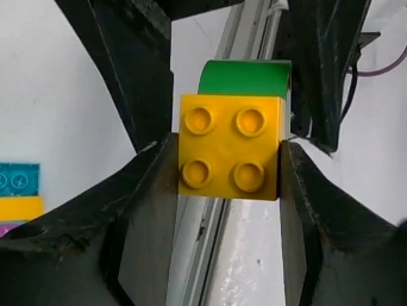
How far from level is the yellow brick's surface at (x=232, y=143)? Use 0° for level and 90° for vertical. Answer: 47°.
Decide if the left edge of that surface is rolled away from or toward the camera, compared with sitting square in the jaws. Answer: Away.
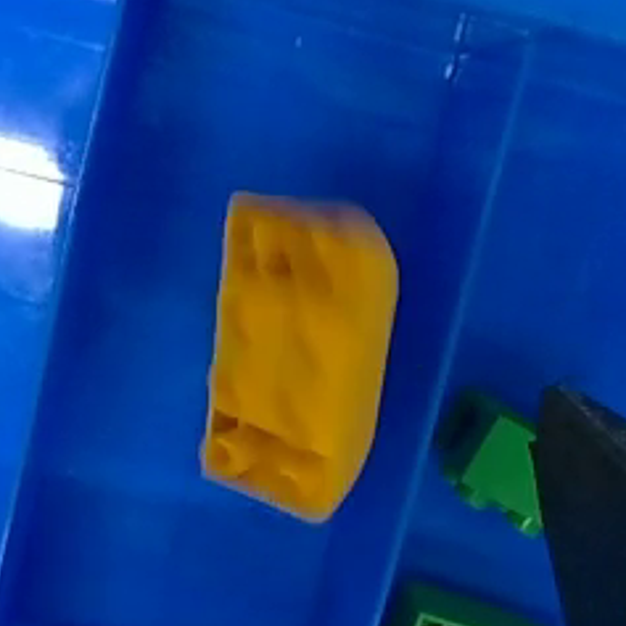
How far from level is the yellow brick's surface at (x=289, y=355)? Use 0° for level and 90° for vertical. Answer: 44°.
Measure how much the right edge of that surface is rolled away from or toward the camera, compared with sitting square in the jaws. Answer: Toward by 38°.
